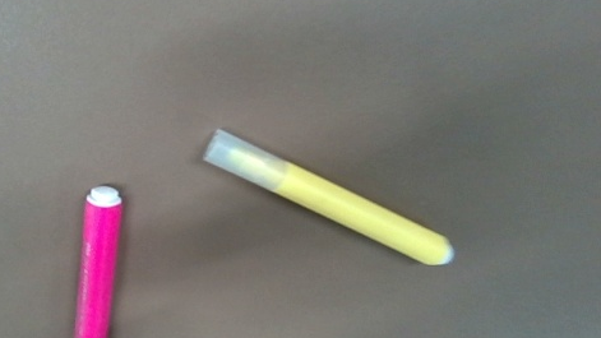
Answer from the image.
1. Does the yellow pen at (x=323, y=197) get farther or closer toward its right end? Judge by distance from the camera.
Farther
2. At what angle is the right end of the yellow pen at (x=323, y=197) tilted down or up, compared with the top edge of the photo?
26 deg down
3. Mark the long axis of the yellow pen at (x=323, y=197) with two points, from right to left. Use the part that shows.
(x=451, y=259) and (x=209, y=142)
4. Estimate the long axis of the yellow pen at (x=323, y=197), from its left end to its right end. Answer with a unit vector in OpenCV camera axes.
x=0.83, y=0.42, z=0.36
